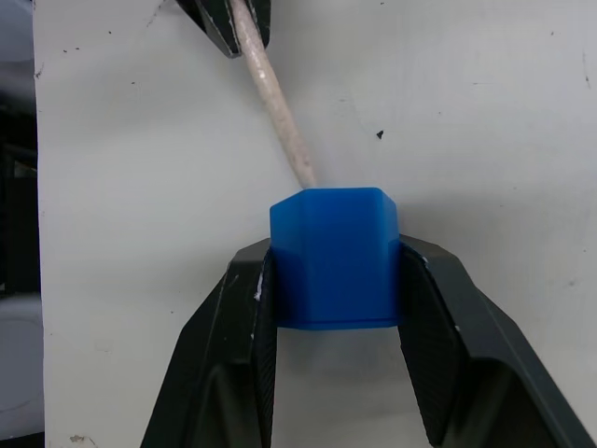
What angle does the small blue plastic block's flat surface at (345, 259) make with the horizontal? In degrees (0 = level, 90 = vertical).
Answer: 5 deg
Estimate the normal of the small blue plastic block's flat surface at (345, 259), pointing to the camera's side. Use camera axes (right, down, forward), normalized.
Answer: x=-0.01, y=-0.12, z=-0.99
